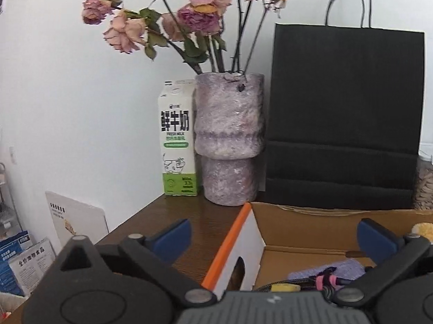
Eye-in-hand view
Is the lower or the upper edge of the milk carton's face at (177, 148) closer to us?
Upper.

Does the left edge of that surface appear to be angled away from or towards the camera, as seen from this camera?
Away.

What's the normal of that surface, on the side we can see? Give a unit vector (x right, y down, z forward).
(-0.14, 0.26, -0.96)

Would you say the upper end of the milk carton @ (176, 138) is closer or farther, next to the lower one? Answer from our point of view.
Closer.

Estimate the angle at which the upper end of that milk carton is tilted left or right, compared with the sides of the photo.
Left by 3°.

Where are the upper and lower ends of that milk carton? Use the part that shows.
(175, 78) and (181, 197)

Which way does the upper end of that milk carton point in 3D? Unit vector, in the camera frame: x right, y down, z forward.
(-0.04, -0.97, -0.24)

